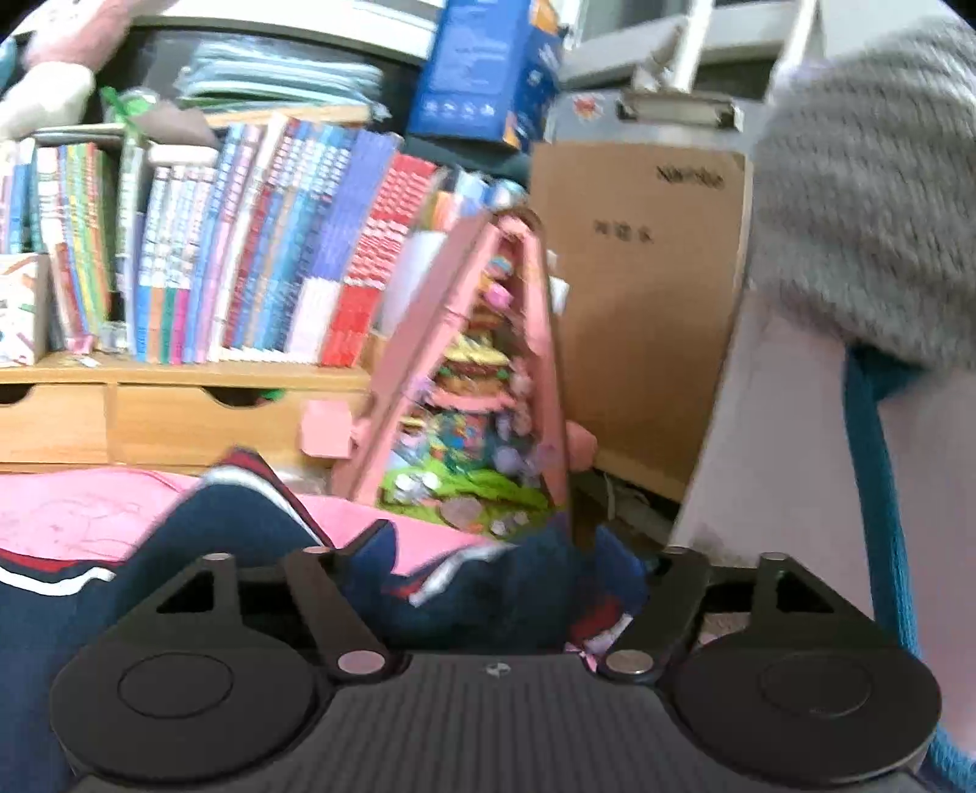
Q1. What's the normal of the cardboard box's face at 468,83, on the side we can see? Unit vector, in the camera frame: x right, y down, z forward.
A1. [-0.19, 0.22, -0.96]

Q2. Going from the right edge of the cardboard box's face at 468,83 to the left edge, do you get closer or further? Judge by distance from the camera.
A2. Further.

